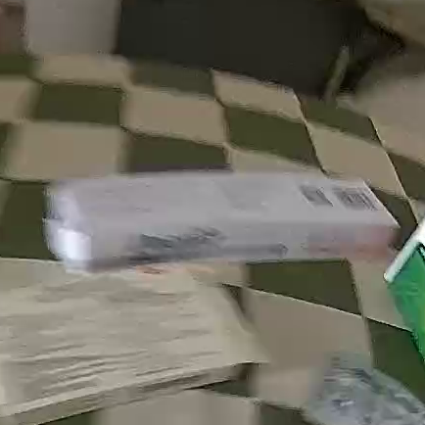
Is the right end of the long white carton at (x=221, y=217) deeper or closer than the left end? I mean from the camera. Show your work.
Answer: Ends: right (x=398, y=224); left (x=44, y=232)
Axis, left to right (right, down, forward): [0.89, -0.06, 0.45]
Result: deeper
